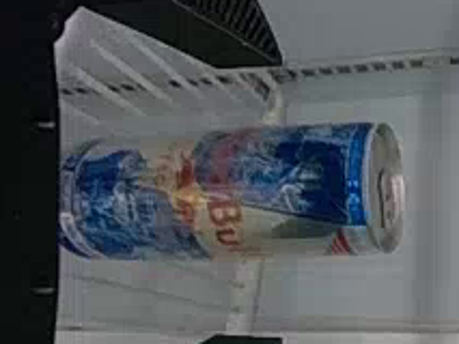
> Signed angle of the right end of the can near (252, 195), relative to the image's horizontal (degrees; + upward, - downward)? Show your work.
Ends: right (404, 185); left (58, 208)
Result: 4
